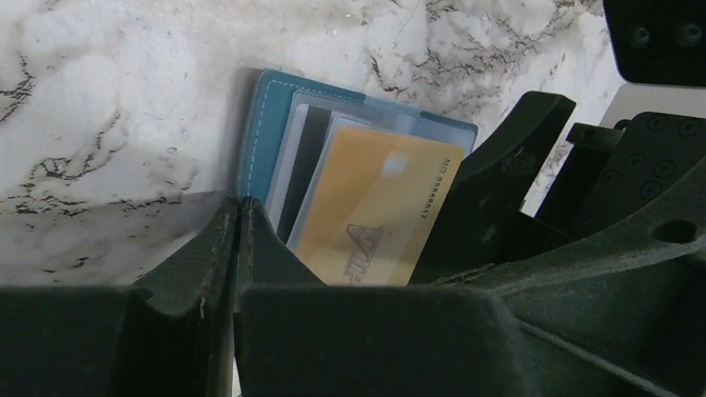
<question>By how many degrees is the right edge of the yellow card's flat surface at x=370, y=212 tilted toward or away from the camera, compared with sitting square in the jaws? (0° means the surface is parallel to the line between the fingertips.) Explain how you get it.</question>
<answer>Normal (right, down, forward): [0.38, 0.34, -0.86]
Line between the fingertips: [0.98, -0.01, 0.20]
Result: 11 degrees away.</answer>
